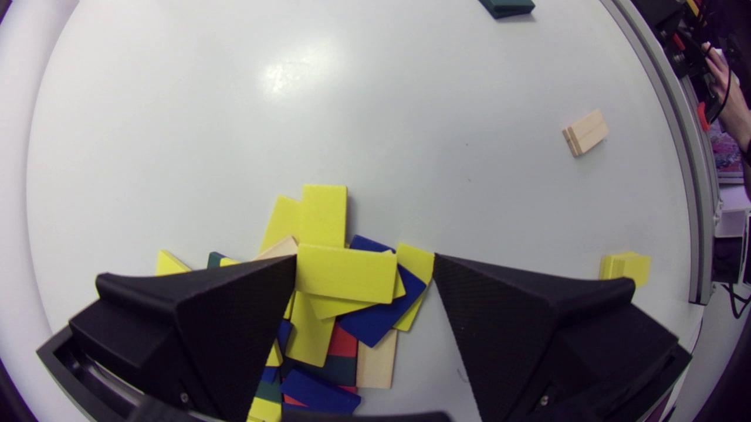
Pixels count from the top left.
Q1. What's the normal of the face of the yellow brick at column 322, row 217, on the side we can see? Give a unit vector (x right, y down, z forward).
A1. (0.03, -0.04, -1.00)

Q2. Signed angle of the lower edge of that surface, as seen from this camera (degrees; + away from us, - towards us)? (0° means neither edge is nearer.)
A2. -1

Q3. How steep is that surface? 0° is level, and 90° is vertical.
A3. 2°

